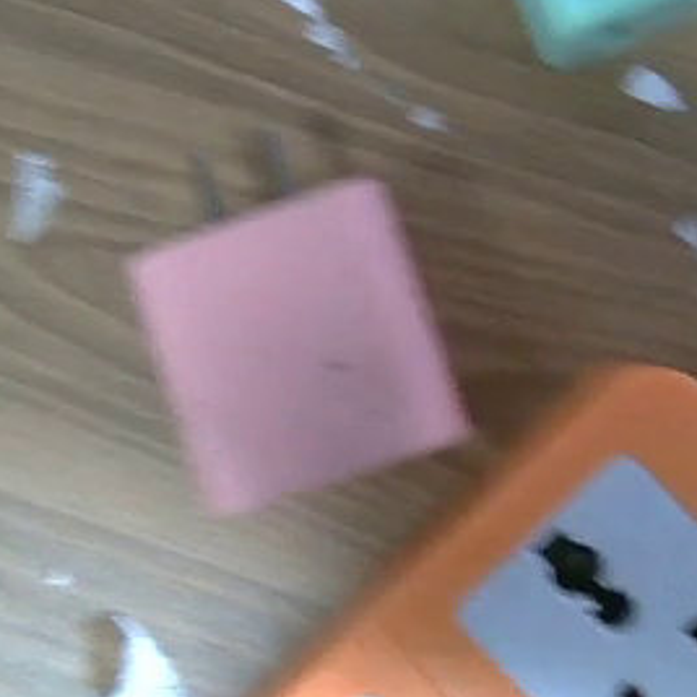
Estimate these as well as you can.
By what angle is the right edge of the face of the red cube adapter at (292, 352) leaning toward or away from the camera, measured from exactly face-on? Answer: 10° toward
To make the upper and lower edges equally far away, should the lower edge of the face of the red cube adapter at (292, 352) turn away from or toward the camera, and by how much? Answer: turn it 2° away from the camera
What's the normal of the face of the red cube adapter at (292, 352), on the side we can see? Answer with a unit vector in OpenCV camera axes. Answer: [-0.12, -0.04, -0.99]
